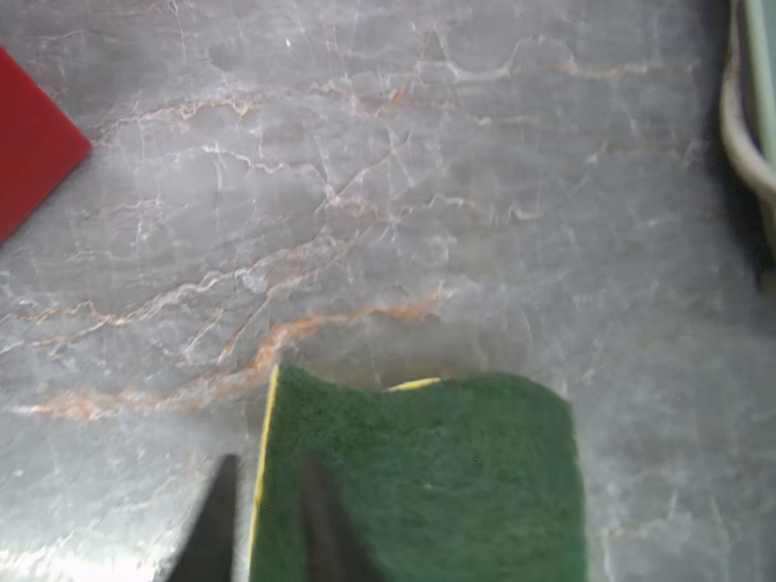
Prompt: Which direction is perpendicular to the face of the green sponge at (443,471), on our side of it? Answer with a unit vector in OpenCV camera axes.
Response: (0.39, -0.01, -0.92)

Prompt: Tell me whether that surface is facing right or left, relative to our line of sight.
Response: Right.

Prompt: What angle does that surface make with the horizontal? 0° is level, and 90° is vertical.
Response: 2°.

